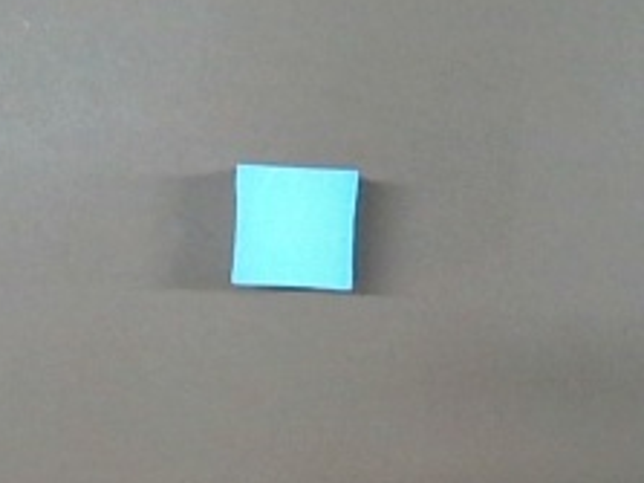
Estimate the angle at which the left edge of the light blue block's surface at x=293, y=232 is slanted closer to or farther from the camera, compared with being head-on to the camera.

2° closer

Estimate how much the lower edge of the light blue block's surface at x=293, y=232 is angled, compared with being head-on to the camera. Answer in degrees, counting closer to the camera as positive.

1

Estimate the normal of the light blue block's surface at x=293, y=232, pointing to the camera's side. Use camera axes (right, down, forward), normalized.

(0.07, -0.02, -1.00)

